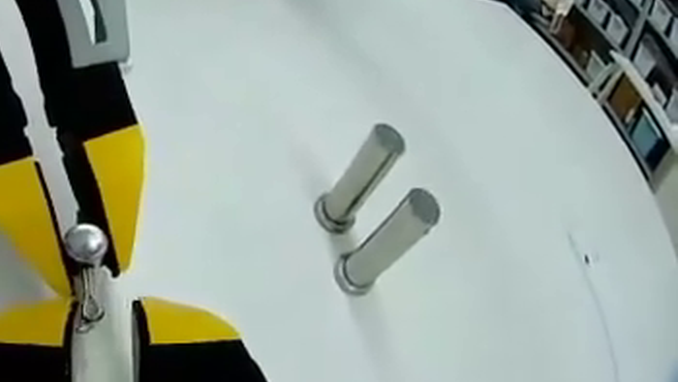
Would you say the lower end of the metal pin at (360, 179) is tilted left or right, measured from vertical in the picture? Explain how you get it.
Ends: lower (323, 227); upper (395, 129)
Result: Left

